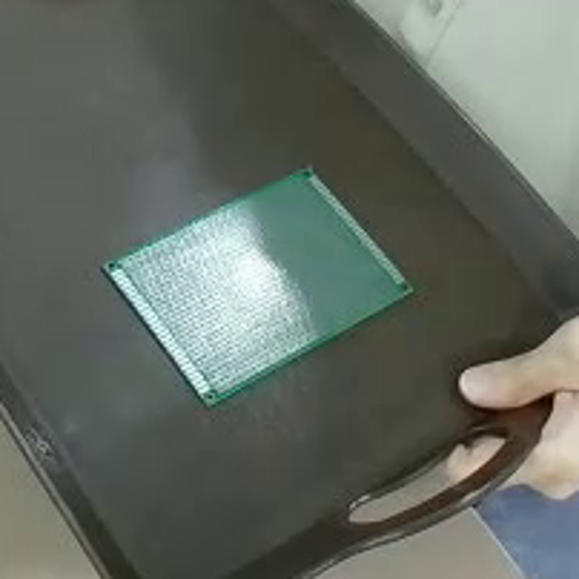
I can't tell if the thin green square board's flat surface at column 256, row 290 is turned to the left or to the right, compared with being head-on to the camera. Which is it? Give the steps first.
Normal (right, down, forward): [0.24, -0.56, -0.79]
Result: To the right.

